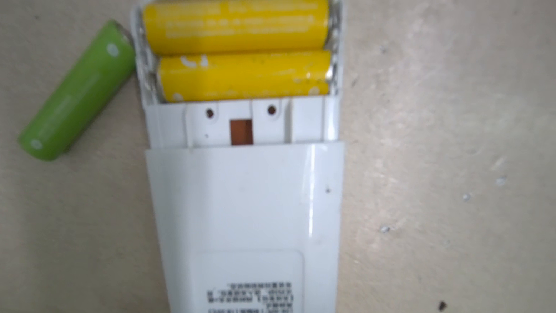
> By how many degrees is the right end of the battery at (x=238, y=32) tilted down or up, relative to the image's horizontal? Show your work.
Ends: right (x=328, y=31); left (x=145, y=33)
Result: Up by 1 degree
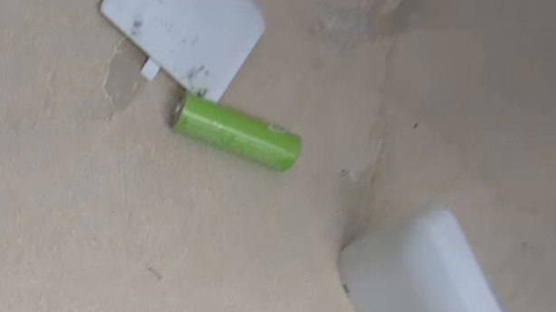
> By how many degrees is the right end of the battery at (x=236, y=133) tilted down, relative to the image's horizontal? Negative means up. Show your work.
Ends: right (x=297, y=157); left (x=175, y=110)
Result: 21
